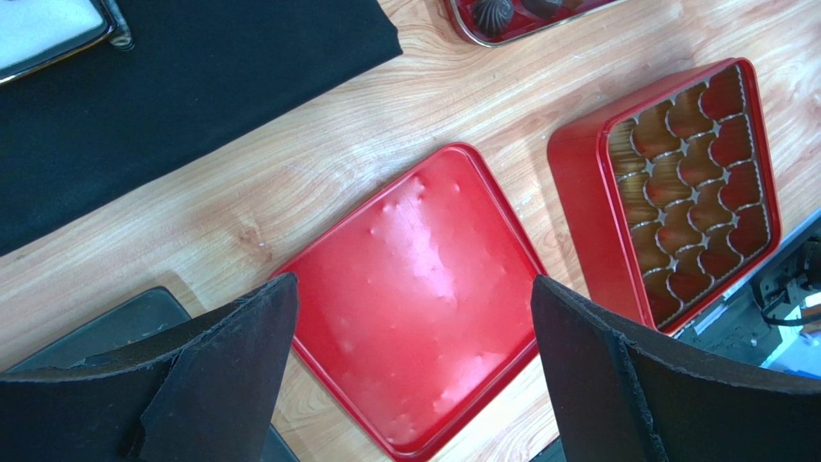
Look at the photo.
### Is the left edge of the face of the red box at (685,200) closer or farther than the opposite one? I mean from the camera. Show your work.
Normal (right, down, forward): (0.31, 0.06, -0.95)
Result: Closer.

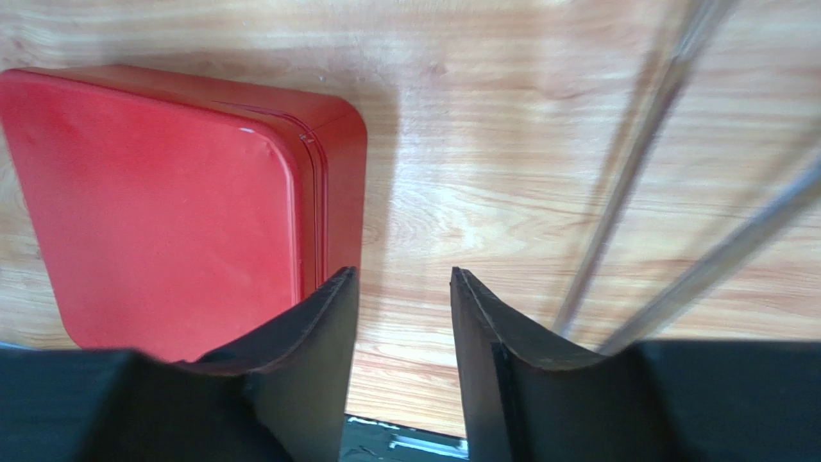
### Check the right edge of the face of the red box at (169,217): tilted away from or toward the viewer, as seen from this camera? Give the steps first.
Normal (right, down, forward): (-0.31, 0.37, -0.87)
Result: Toward.

